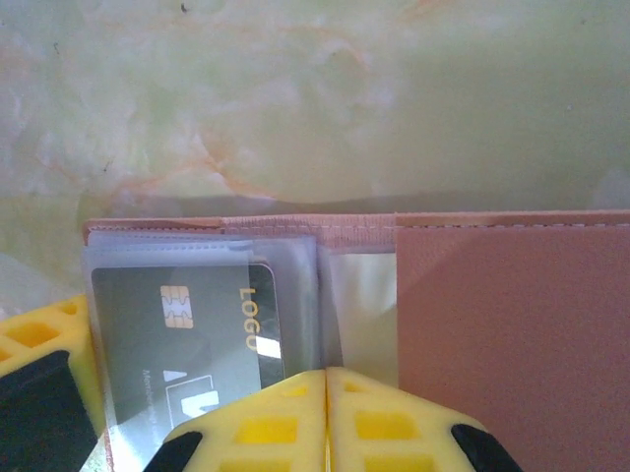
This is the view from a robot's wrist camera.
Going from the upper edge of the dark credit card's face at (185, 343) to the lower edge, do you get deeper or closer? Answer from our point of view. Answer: Deeper
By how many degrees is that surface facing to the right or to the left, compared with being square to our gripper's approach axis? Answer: 16 degrees left
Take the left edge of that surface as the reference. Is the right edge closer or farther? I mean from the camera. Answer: Closer
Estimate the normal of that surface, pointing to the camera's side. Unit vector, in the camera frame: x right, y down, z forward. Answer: (-0.27, 0.15, -0.95)
